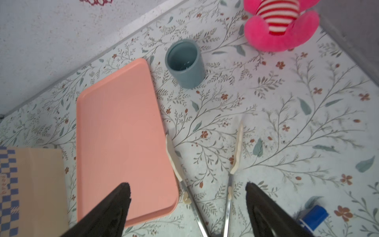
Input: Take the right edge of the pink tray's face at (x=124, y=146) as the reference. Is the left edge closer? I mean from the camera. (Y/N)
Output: N
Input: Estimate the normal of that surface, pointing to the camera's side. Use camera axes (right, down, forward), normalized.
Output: x=-0.28, y=-0.25, z=-0.93
